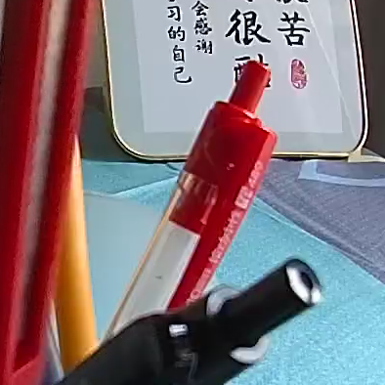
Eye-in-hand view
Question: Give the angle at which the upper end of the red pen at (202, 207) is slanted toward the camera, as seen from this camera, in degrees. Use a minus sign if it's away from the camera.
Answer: -1

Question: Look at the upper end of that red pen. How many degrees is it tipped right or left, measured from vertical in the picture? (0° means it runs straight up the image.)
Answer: 25° right.

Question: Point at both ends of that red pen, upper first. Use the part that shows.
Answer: (266, 64) and (132, 348)

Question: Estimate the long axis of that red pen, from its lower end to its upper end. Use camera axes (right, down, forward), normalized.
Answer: x=0.43, y=-0.90, z=0.04

